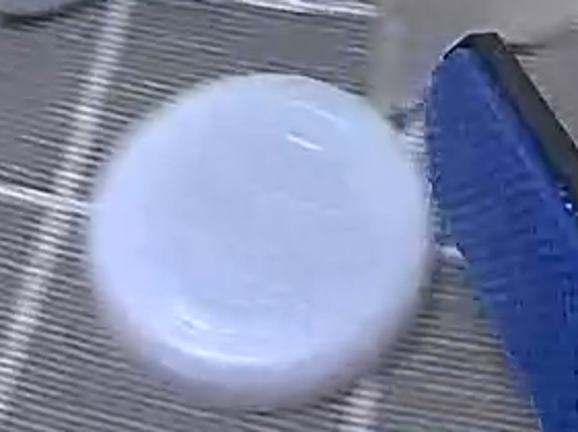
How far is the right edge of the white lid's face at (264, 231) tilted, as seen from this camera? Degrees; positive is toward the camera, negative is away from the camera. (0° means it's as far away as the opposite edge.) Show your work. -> Normal (right, down, forward): [-0.02, -0.33, -0.94]
Result: 2
